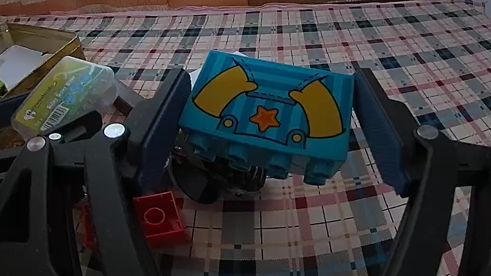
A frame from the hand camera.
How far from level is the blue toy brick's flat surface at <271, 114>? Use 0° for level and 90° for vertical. 22°
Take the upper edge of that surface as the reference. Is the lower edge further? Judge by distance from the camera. no
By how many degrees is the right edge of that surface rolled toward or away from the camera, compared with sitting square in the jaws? 0°
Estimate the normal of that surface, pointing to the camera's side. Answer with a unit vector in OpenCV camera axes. x=-0.07, y=-0.35, z=-0.93
